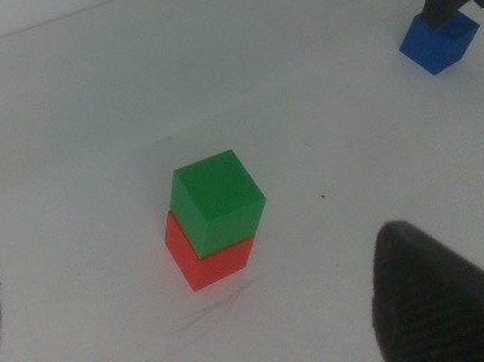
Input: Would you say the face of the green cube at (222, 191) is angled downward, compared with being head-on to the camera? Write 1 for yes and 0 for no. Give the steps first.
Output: Normal (right, down, forward): (0.11, -0.60, -0.79)
Result: 0
